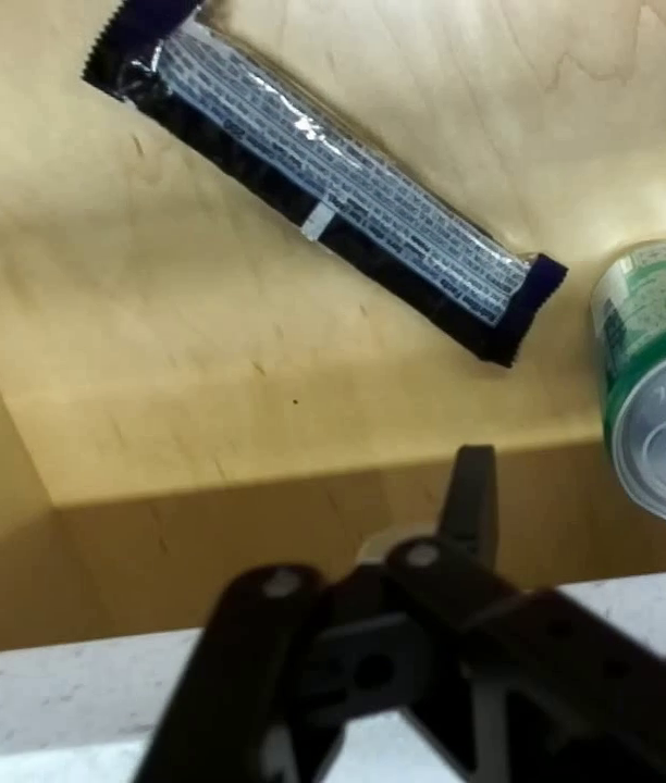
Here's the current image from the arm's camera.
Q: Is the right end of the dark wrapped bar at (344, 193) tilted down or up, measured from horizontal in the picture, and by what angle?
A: 37° down
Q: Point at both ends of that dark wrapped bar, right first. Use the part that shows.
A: (533, 335) and (110, 18)
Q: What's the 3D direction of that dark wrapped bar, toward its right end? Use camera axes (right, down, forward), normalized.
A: [0.82, 0.56, 0.08]
